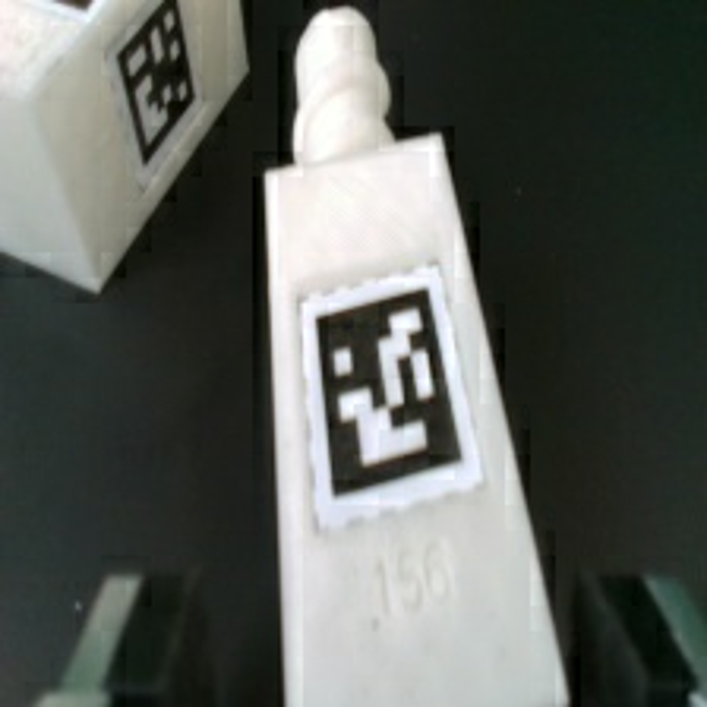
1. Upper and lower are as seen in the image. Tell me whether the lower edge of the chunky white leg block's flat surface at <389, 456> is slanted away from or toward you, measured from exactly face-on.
toward
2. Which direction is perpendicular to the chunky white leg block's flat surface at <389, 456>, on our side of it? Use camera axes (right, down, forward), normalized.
x=-0.03, y=-0.61, z=-0.79
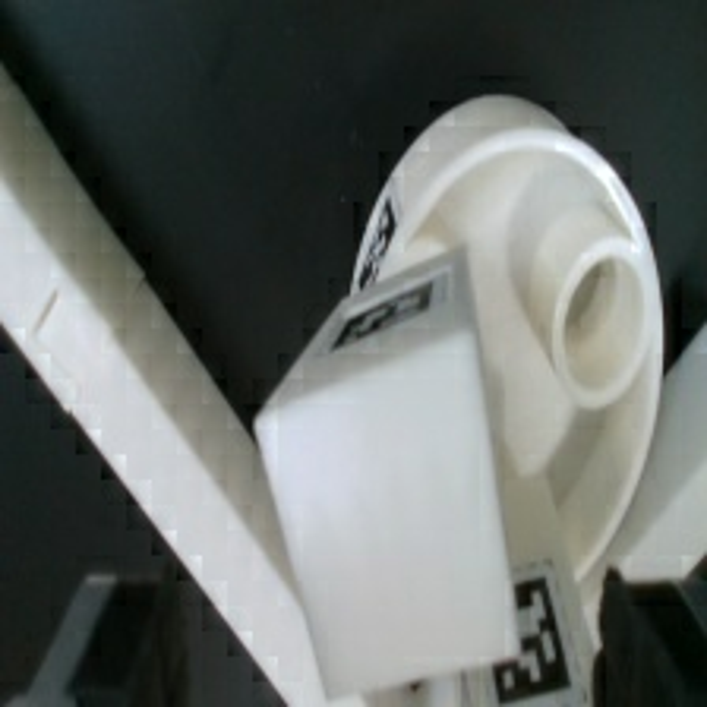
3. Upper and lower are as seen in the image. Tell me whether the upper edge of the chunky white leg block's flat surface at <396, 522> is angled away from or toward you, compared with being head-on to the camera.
toward
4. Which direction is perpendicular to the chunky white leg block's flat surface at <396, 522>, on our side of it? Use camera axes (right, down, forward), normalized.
x=-0.12, y=0.40, z=-0.91
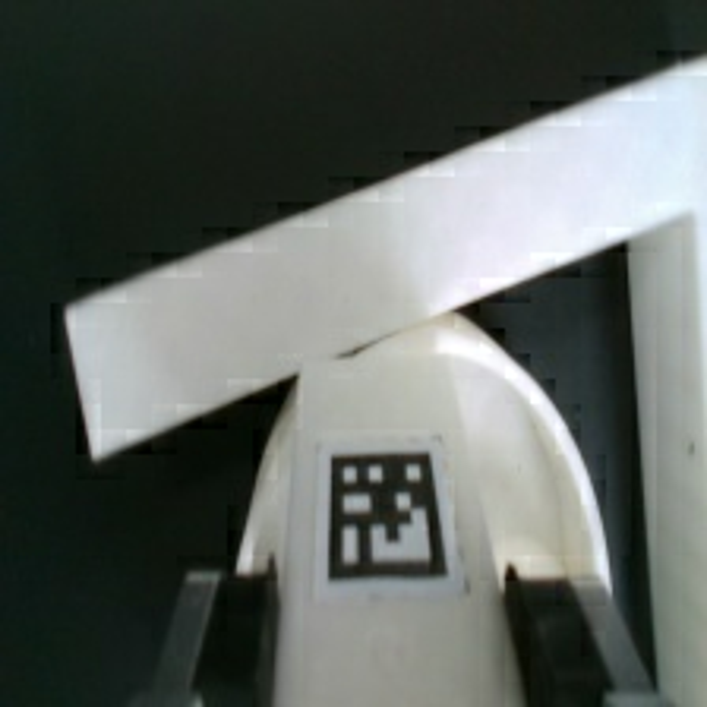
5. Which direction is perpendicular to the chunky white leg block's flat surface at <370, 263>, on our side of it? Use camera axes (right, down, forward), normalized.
x=0.09, y=0.19, z=-0.98
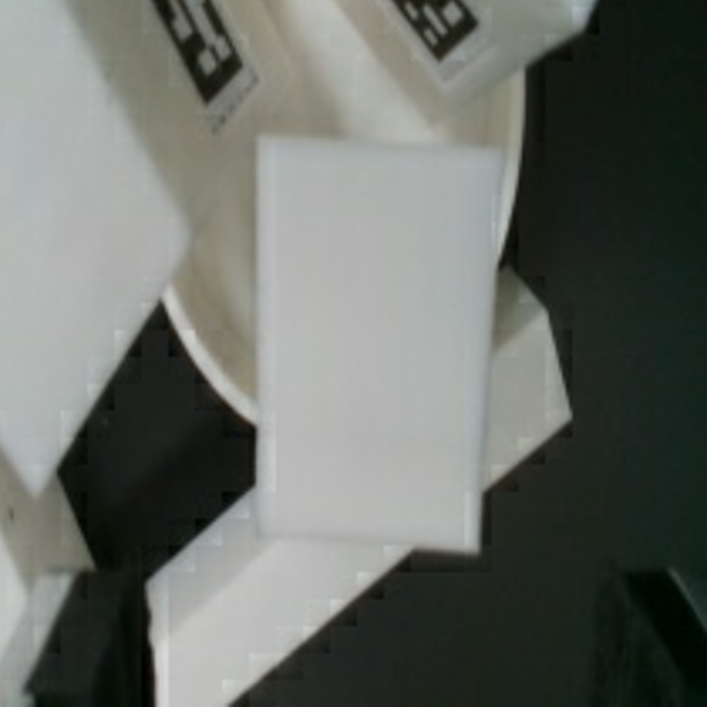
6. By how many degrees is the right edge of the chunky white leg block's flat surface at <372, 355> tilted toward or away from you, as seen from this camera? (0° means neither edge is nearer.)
5 degrees away
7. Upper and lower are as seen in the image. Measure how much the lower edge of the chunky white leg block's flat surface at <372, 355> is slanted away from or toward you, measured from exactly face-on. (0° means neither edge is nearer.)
17 degrees away
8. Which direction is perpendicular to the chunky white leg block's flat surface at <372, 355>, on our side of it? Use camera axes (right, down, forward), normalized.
x=0.05, y=0.28, z=-0.96
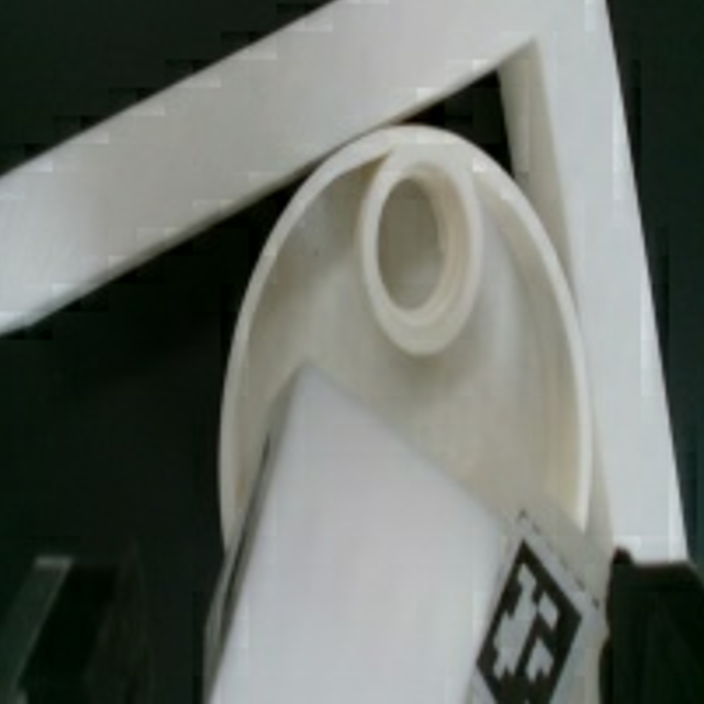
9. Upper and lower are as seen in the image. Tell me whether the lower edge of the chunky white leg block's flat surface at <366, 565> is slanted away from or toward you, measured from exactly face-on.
away
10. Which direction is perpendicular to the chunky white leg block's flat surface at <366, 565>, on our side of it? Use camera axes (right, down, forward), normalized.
x=0.09, y=0.12, z=-0.99
